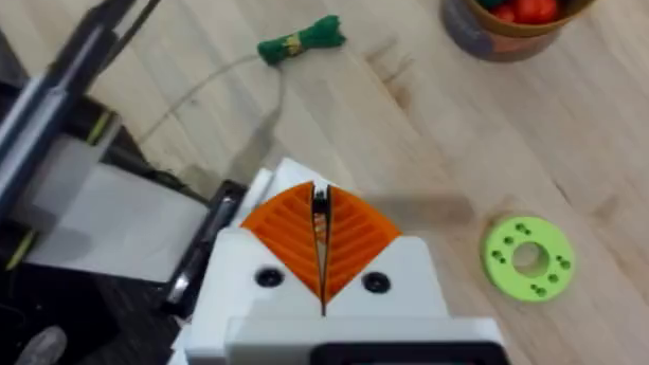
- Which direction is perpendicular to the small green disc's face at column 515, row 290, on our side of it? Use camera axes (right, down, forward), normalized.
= [-0.09, 0.02, -1.00]
